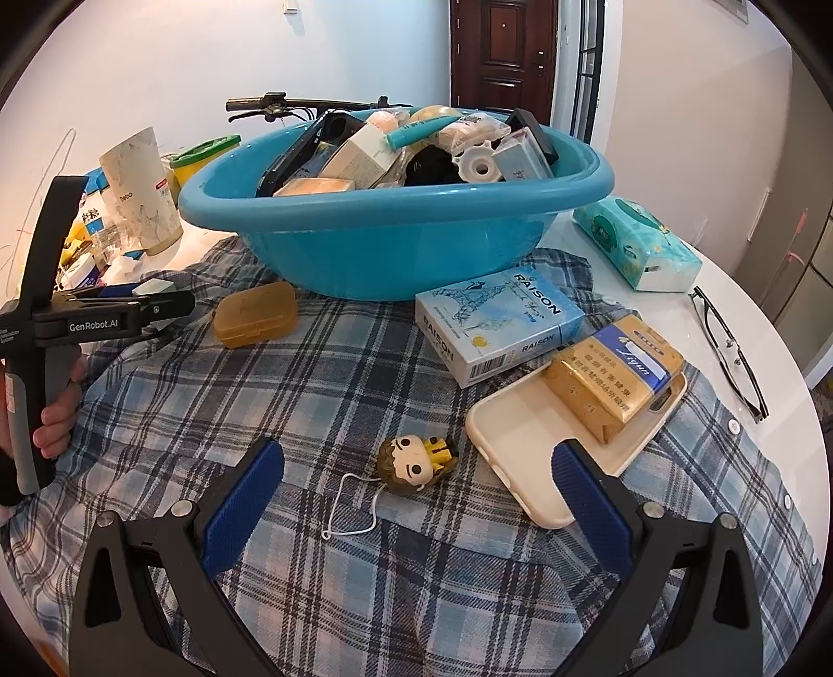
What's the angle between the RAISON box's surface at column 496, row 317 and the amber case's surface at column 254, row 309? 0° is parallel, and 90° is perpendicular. 6 degrees.
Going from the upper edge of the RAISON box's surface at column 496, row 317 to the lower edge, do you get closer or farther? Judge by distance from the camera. Closer.
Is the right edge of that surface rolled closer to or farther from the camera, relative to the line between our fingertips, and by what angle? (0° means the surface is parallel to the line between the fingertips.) 1 degree farther.
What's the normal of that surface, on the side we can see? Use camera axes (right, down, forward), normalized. x=0.02, y=-0.68, z=-0.73
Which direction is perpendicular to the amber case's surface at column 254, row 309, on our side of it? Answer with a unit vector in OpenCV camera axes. x=0.00, y=-0.61, z=-0.79
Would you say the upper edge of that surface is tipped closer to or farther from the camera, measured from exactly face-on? Farther.
